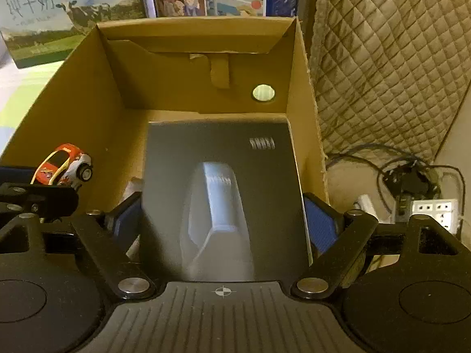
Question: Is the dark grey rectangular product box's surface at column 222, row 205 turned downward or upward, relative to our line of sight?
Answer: up

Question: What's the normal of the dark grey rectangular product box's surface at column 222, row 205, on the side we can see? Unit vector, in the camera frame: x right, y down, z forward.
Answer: (0.02, -0.42, -0.91)

